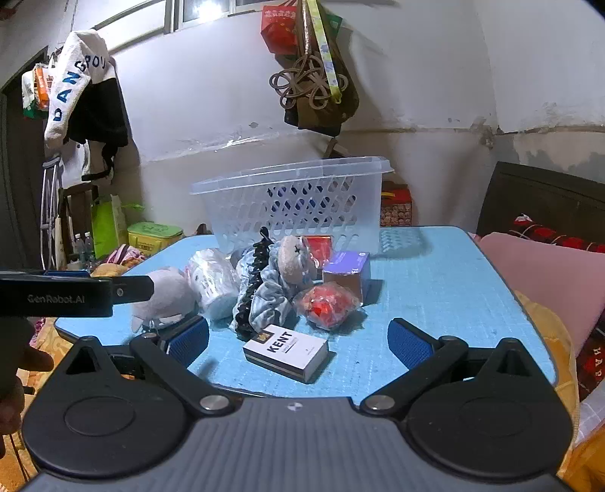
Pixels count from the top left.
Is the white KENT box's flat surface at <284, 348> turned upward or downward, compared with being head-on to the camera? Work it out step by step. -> Normal (right, down, forward): [-0.13, -0.92, -0.36]
Result: up
